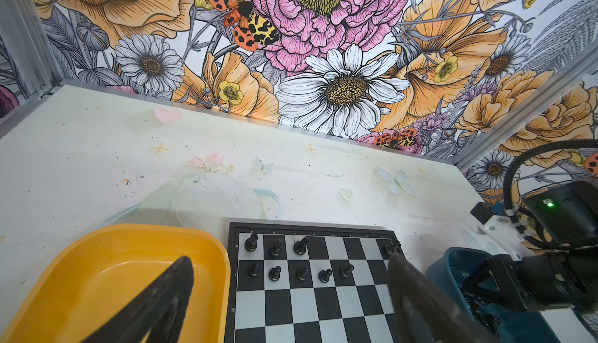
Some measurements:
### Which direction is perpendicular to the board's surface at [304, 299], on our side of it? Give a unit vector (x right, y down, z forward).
(0.35, -0.63, -0.69)

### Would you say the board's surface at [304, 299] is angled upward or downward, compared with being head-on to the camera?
Up

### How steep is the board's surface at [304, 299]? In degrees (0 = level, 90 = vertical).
0°

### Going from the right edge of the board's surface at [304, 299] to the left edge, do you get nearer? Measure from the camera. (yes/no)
Yes

